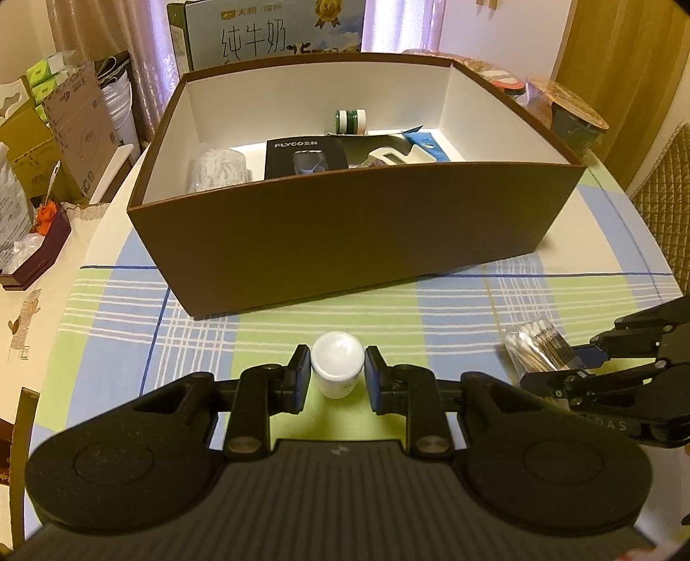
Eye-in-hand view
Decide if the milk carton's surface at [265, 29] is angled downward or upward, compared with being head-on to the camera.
Down
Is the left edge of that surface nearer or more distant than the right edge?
Nearer
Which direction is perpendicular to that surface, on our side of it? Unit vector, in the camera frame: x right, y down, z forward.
[0.61, 0.68, -0.41]
